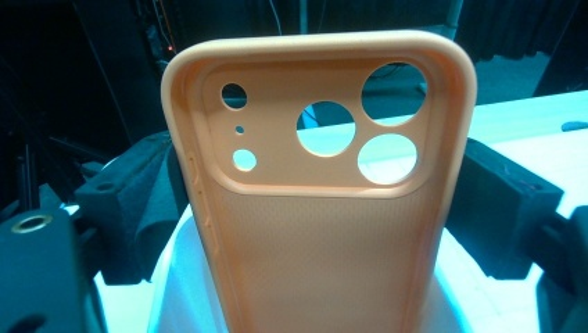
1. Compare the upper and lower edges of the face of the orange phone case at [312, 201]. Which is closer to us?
upper
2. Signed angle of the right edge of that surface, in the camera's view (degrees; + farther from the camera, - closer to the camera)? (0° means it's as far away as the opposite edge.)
-4
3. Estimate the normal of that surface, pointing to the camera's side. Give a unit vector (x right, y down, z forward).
x=-0.12, y=0.36, z=-0.92
